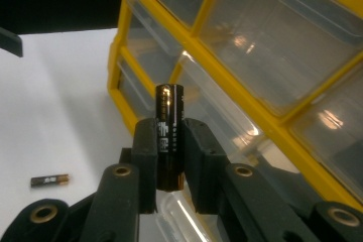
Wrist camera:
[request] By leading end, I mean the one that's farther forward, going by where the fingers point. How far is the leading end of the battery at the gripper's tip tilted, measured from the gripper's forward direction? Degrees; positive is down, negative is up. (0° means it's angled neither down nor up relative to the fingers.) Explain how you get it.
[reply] Ends: upper (x=168, y=84); lower (x=172, y=191)
Axis, lower to upper (right, down, forward): (-0.04, -1.00, 0.06)
Fingers: (-0.14, -0.31, 0.94)
Result: -68
